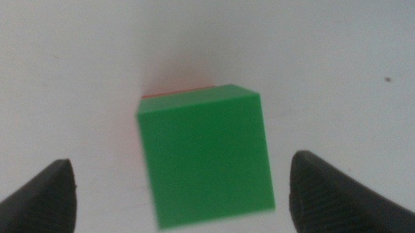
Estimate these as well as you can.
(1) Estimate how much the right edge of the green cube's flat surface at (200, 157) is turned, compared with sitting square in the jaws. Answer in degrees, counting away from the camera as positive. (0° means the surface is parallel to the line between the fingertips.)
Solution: 4
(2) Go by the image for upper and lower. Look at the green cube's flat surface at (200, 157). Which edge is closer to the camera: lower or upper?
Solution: upper
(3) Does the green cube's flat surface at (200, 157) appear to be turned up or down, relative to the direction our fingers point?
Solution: up
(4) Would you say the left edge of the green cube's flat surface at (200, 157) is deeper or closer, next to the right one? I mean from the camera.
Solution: closer
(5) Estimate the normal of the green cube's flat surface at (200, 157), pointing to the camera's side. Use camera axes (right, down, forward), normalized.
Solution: (0.16, 0.19, -0.97)
